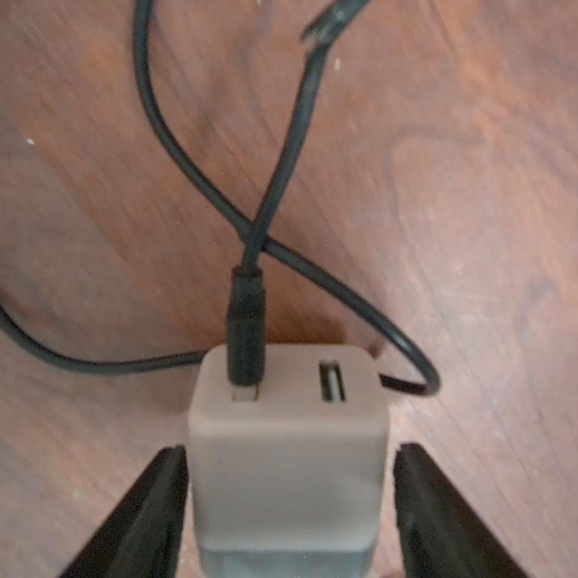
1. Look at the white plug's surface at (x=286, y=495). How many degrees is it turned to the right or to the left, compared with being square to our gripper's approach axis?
right by 1 degree
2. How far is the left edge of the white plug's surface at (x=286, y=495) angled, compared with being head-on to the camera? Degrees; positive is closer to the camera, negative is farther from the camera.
0
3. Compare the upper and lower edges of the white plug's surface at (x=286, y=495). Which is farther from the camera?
lower
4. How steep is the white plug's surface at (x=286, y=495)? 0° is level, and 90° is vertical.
3 degrees
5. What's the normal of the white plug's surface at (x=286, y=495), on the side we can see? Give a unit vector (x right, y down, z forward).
[0.00, 0.36, -0.93]
